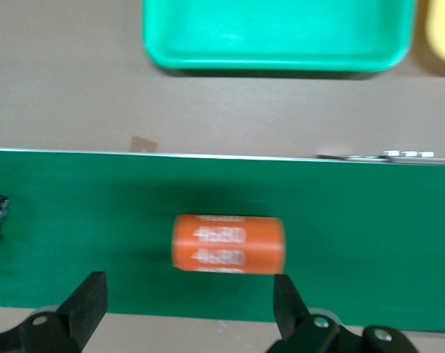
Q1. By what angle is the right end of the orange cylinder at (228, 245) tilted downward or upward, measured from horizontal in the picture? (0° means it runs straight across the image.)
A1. 1° downward

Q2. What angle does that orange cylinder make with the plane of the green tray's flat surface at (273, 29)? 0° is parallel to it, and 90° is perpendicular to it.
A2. 0°

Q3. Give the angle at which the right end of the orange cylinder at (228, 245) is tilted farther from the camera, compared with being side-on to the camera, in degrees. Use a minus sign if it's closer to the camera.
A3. 1

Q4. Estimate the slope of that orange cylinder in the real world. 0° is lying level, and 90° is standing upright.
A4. 0°

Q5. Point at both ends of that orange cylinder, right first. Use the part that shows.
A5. (285, 246) and (172, 244)

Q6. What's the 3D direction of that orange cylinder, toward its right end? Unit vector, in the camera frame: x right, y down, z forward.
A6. (1.00, 0.01, -0.01)

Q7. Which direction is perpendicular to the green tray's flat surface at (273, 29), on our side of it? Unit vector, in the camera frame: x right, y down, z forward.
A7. (-0.01, 0.10, -1.00)

